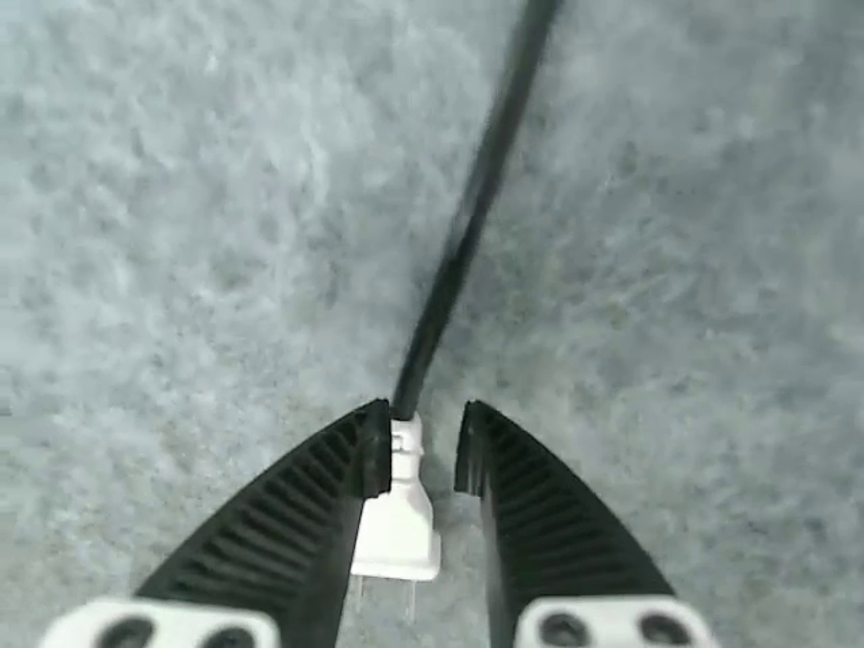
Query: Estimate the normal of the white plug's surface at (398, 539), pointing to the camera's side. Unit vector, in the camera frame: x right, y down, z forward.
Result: [0.11, 0.23, -0.97]
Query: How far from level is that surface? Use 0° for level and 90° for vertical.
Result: 13°
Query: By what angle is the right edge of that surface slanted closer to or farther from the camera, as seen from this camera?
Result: farther by 4°
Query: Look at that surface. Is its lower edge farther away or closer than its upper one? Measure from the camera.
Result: farther away
